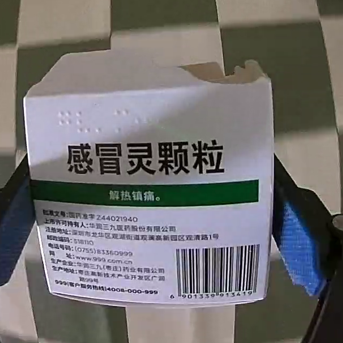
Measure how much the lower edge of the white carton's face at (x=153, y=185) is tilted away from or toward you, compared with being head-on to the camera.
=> 17 deg away from me
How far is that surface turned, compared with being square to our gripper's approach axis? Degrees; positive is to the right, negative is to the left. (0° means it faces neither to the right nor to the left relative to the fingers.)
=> -9
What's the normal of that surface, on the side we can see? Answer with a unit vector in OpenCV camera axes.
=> x=-0.07, y=0.24, z=-0.97
